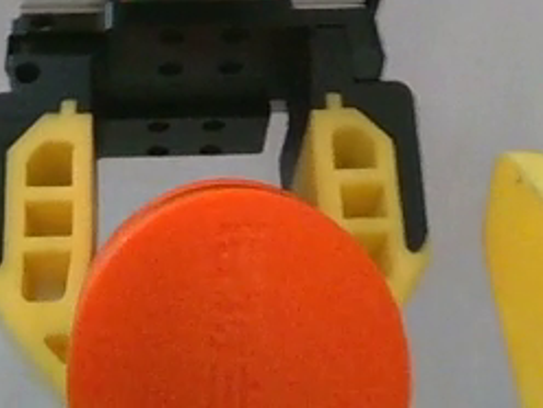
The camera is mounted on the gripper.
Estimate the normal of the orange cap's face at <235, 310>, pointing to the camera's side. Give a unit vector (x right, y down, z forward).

[0.12, 0.02, -0.99]

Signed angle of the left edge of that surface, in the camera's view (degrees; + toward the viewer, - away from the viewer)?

5

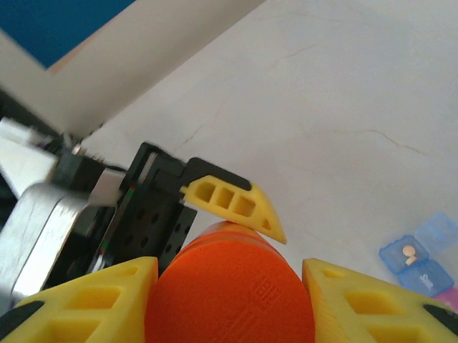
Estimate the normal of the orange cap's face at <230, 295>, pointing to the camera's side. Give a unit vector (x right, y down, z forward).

[0.01, -0.19, -0.98]

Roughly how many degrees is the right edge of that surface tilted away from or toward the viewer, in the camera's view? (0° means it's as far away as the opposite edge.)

1 degree away.

